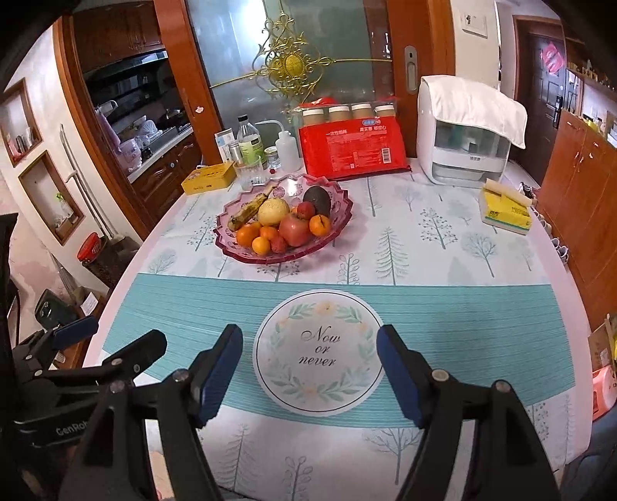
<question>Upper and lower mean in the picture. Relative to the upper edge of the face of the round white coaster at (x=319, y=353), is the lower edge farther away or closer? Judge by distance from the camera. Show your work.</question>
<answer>Normal (right, down, forward): [-0.15, -0.68, -0.72]
Result: closer</answer>
